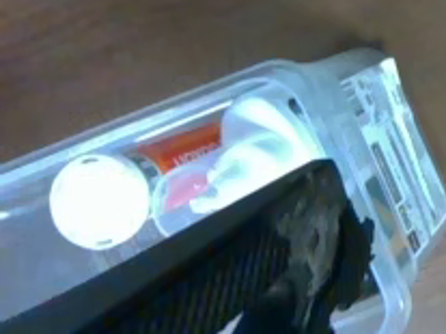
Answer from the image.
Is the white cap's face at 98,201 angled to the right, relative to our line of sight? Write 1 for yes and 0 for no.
0
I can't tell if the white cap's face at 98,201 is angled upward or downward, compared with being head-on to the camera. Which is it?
Downward.
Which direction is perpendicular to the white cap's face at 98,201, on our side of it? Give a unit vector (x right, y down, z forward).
x=-0.56, y=0.28, z=-0.78
